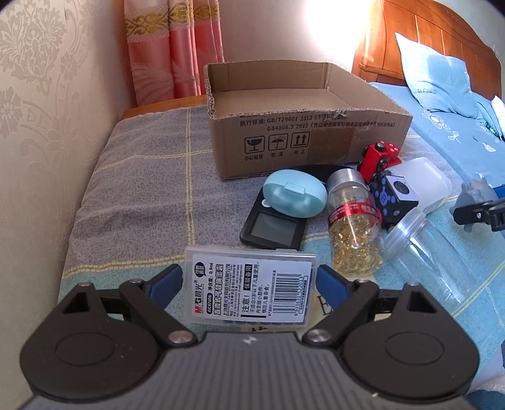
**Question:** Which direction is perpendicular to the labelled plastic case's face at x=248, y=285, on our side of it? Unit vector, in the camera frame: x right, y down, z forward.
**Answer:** x=0.02, y=-0.13, z=-0.99

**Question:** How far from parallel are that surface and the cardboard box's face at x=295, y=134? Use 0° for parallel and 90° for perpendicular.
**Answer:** 56 degrees

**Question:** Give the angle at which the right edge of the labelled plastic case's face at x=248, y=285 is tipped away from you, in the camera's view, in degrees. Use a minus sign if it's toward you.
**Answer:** 0

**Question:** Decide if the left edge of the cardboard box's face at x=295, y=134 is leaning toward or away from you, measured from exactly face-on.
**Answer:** toward me

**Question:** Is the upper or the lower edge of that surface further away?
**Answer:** the lower edge

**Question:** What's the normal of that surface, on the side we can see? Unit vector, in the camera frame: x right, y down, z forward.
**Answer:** x=0.22, y=0.73, z=-0.65

